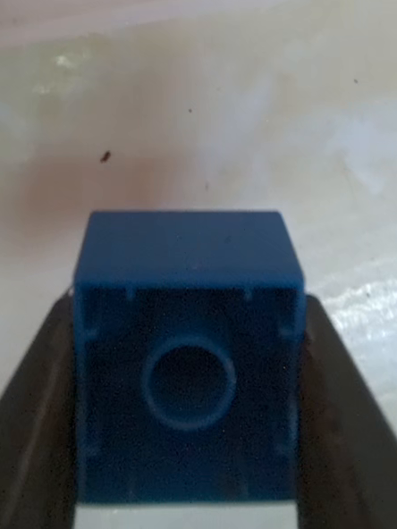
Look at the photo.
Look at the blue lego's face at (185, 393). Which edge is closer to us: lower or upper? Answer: upper
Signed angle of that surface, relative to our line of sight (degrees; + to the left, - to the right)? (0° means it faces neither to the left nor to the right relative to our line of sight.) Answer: 0
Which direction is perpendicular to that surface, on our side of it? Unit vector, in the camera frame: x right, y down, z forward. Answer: [0.02, 0.37, -0.93]
